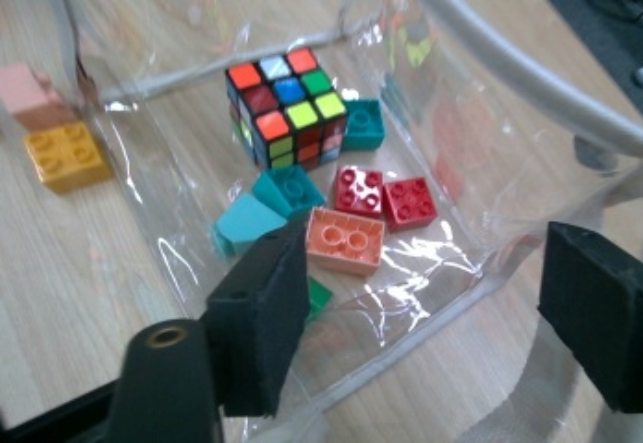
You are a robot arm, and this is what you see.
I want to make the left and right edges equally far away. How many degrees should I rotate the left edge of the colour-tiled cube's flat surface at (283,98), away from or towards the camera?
turn it away from the camera by 2 deg
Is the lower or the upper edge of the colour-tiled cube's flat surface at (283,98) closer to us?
lower
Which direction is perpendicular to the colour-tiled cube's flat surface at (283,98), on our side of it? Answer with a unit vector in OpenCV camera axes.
(0.09, -0.35, -0.93)
